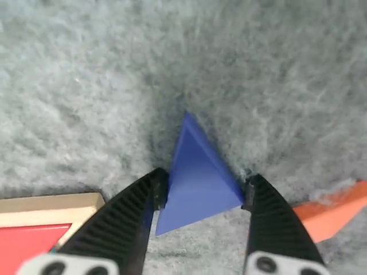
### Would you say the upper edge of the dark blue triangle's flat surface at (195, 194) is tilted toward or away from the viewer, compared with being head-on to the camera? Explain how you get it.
Normal (right, down, forward): x=-0.09, y=0.55, z=-0.83
Result: Toward the viewer.

